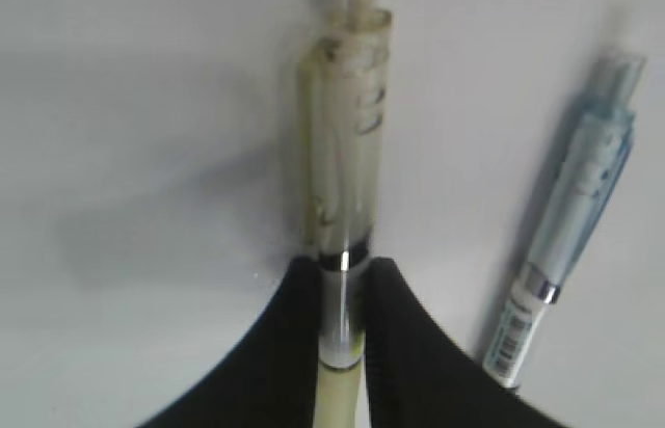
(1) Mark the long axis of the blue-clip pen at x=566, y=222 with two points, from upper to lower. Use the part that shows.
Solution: x=640, y=56 and x=496, y=381
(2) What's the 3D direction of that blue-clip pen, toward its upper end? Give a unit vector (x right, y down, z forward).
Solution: [0.19, -0.85, -0.49]
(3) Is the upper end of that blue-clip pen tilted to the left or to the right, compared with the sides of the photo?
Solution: Right
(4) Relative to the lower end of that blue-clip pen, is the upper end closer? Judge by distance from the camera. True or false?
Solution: True
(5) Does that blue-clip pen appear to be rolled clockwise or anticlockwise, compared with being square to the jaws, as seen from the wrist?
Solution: Clockwise
